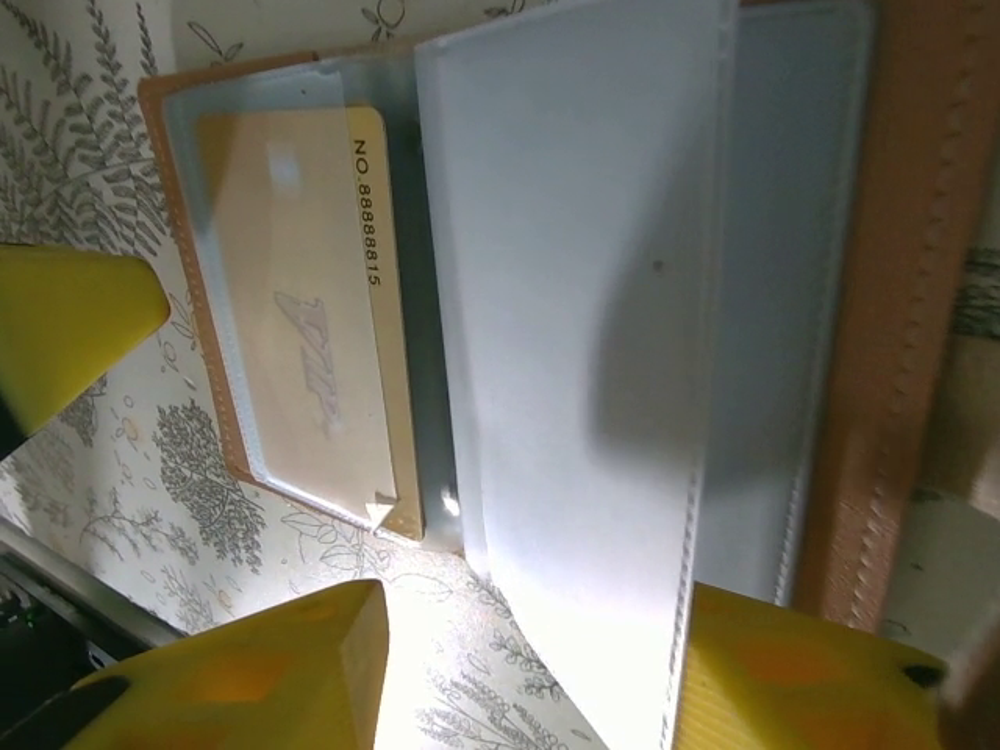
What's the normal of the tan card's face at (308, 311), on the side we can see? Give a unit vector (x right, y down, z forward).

x=-0.57, y=0.33, z=-0.75

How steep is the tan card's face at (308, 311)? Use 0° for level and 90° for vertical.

2°.

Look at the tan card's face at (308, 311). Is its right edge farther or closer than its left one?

Closer.

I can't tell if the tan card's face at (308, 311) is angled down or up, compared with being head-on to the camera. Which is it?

Down.

